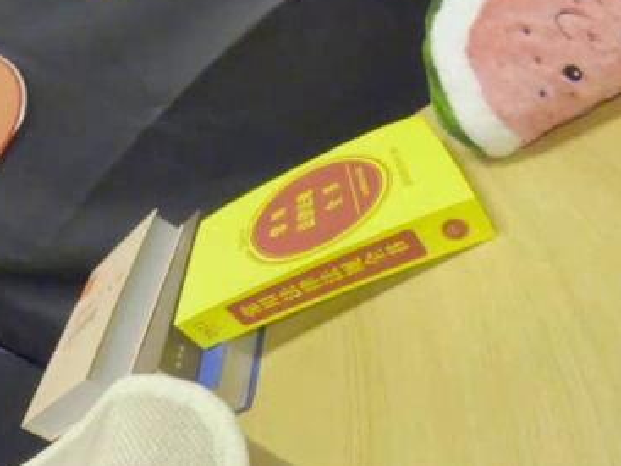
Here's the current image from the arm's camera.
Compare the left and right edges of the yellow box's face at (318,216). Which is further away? Left.
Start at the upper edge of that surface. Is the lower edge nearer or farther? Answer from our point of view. Nearer.
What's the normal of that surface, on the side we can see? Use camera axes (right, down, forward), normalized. [-0.54, -0.68, -0.50]
